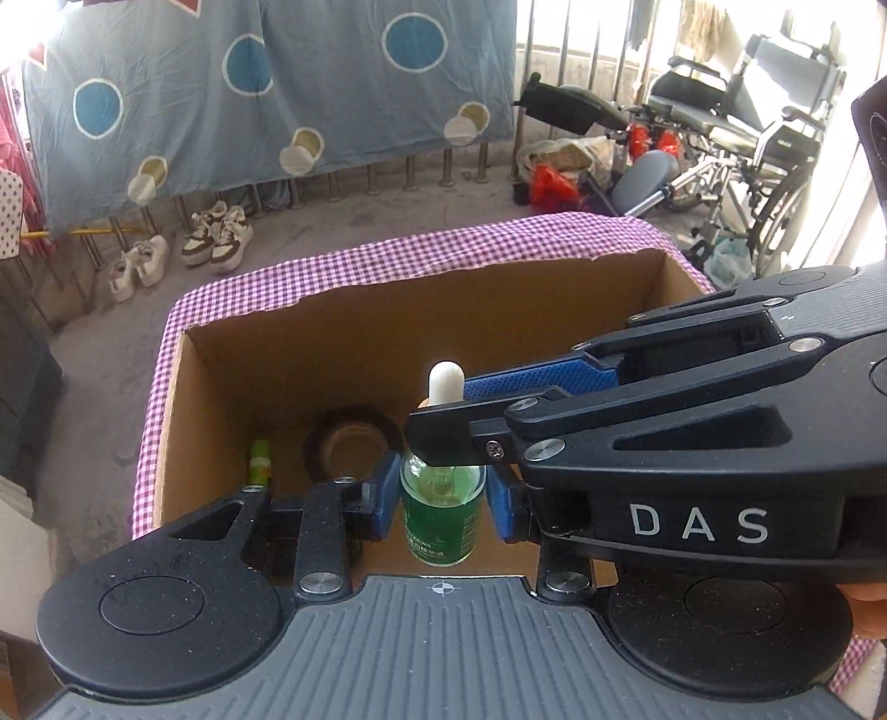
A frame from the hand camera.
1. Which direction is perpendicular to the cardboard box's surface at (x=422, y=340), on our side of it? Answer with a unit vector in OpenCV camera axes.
x=0.24, y=0.70, z=-0.67
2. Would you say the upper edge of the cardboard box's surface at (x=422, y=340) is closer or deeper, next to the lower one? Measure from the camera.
closer
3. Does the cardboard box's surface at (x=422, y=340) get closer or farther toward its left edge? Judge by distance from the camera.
closer
